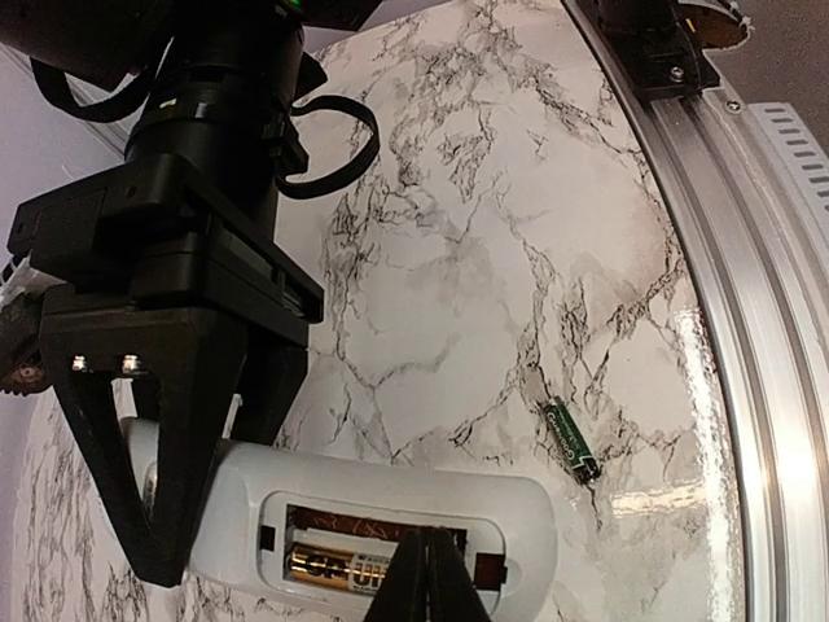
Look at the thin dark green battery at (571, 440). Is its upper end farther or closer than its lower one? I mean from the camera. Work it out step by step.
Ends: upper (550, 400); lower (591, 481)
Axis, lower to upper (right, down, forward): [-0.33, -0.76, 0.56]
Result: farther
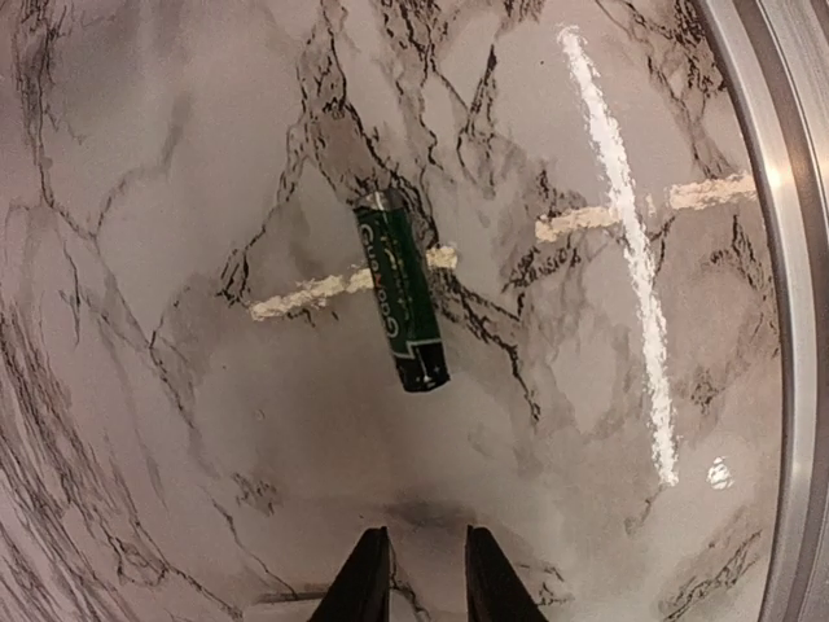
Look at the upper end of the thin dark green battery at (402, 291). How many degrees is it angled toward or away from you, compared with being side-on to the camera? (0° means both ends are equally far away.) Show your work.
Ends: upper (376, 191); lower (429, 390)
Axis, lower to upper (right, down, forward): [-0.26, -0.96, -0.12]
Result: 4 deg toward me
